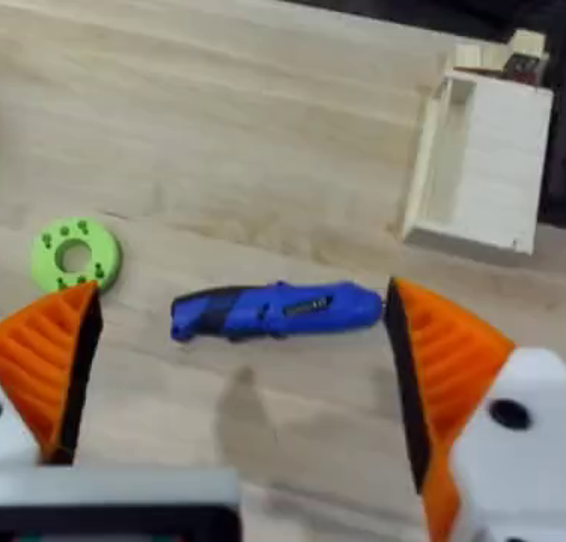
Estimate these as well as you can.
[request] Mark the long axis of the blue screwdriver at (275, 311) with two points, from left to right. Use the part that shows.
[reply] (171, 315) and (383, 307)
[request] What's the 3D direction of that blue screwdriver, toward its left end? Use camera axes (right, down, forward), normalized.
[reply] [-1.00, 0.04, -0.03]
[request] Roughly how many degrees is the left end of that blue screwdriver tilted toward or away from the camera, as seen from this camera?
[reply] 1 degree toward
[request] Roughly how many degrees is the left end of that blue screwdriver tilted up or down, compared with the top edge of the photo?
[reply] 2 degrees down
